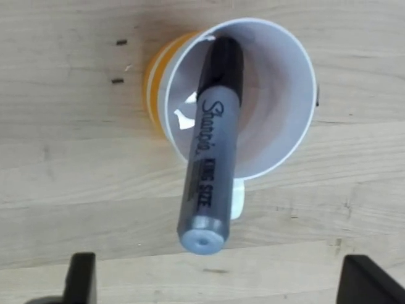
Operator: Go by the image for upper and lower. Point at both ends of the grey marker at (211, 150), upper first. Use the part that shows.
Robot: (227, 37) and (197, 253)
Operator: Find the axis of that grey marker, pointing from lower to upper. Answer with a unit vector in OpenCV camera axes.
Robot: [0.10, -0.69, 0.72]
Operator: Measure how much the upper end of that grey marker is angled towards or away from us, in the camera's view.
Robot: 50° away from us.
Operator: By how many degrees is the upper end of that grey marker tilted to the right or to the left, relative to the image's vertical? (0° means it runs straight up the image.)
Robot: 8° to the right.
